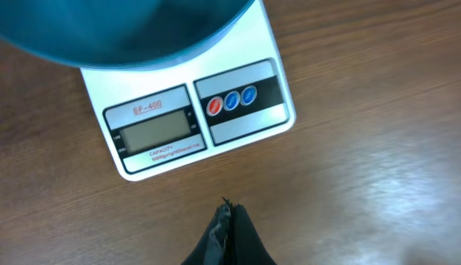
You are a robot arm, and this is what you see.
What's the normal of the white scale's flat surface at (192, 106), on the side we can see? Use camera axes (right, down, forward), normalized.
x=0.10, y=0.10, z=-0.99
